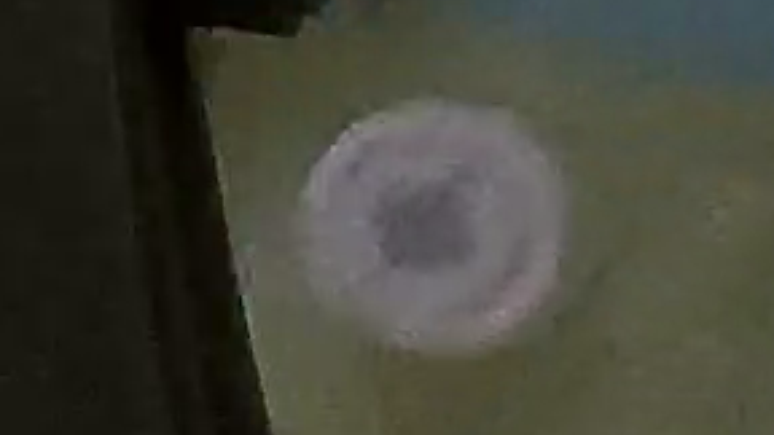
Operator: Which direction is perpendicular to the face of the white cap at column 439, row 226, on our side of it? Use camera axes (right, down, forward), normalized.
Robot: [-0.35, -0.04, -0.94]
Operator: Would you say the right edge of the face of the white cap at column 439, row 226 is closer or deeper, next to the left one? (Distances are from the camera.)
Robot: Closer
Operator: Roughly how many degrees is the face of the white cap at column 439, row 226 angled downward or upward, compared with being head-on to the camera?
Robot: Up by 2 degrees
